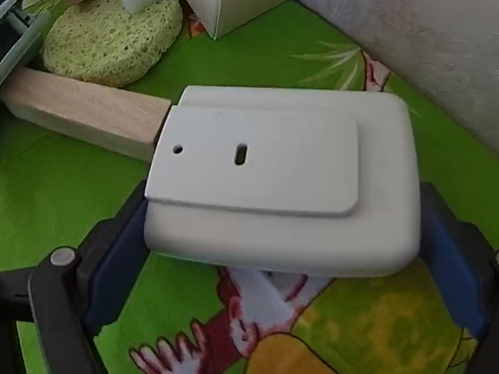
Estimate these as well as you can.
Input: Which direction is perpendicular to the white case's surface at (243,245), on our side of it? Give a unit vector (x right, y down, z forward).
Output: (-0.16, -0.36, -0.92)
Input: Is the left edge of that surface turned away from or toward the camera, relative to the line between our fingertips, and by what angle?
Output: 4° away from the camera
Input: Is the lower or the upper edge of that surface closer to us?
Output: The lower edge
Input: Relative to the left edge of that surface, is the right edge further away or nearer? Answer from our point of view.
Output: Nearer
